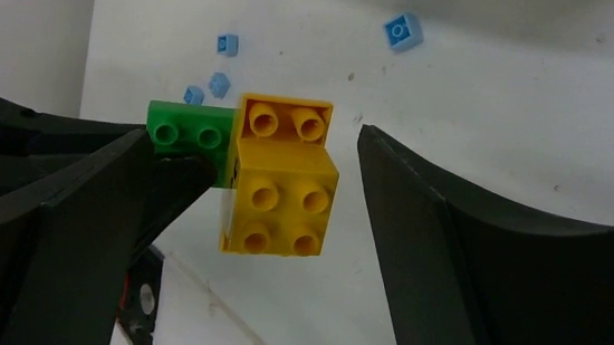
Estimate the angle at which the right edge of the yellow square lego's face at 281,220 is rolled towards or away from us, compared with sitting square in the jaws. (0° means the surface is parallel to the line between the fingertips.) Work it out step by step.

Normal (right, down, forward): x=0.17, y=0.43, z=-0.88
Line between the fingertips: x=1.00, y=-0.02, z=0.07
Result: away by 6°

